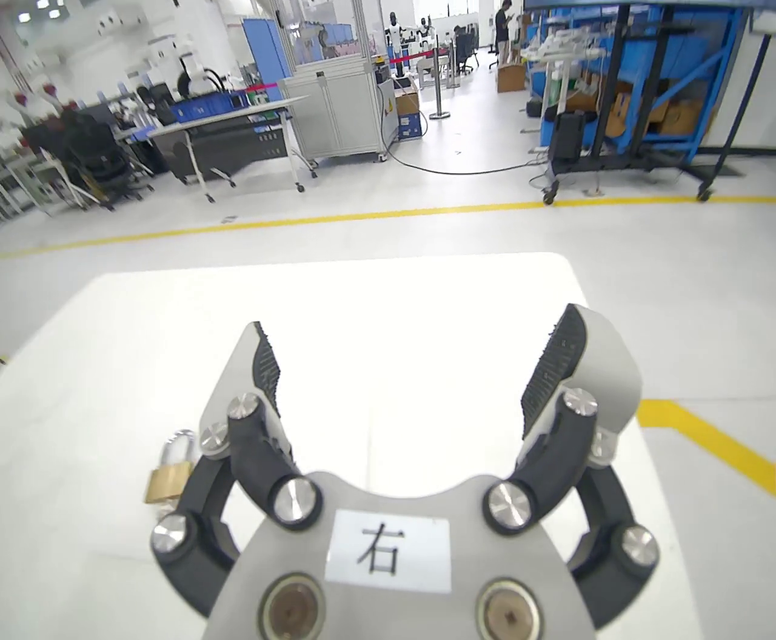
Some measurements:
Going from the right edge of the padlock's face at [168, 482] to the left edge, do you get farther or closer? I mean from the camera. Farther
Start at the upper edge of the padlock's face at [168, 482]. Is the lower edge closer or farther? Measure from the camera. Closer
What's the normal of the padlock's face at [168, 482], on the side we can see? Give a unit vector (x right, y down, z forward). (-0.16, -0.63, -0.76)
